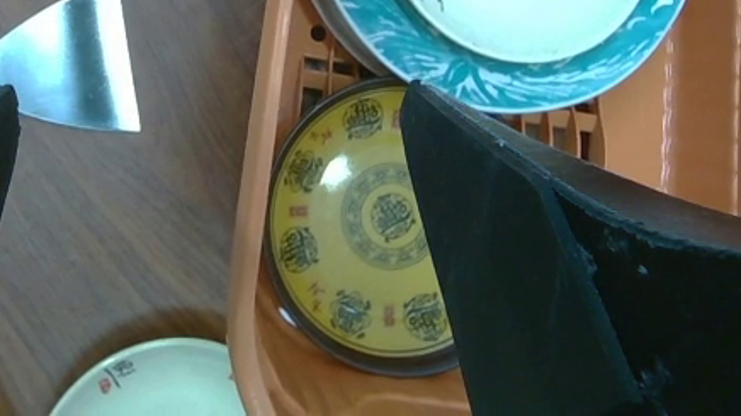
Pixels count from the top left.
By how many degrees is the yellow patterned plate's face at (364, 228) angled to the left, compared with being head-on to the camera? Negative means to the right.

-19

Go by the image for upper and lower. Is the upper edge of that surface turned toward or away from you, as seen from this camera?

Toward.

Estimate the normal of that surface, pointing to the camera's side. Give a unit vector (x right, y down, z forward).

x=0.33, y=0.14, z=-0.93

